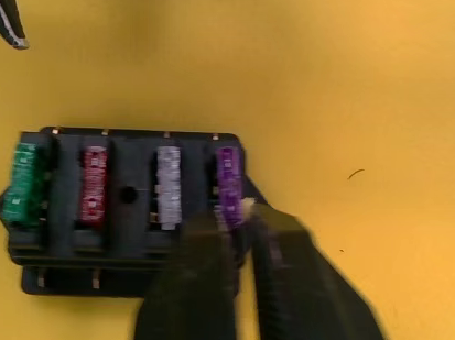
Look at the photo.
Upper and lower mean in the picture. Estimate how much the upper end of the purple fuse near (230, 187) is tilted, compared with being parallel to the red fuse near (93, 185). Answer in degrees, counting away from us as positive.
11
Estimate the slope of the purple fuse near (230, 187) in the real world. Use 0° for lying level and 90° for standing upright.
16°
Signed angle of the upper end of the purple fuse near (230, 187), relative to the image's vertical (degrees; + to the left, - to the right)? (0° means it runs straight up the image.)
3
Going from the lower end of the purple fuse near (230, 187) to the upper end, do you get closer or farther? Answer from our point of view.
Farther
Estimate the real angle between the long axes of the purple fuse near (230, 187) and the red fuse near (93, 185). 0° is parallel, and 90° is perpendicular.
11°
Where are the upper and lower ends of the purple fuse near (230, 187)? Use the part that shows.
(227, 146) and (232, 228)
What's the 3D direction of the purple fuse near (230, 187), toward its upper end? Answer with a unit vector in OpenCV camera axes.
x=-0.05, y=-0.85, z=0.53
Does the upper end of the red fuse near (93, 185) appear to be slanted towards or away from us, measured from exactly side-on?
Away
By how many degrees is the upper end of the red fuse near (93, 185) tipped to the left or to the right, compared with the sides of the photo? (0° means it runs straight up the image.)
Right by 5°
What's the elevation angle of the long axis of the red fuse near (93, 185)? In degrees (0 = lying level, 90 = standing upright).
4°
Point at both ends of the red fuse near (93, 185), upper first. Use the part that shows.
(97, 147) and (90, 224)
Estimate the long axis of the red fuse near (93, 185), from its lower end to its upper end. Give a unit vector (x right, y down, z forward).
x=-0.02, y=-0.93, z=0.36
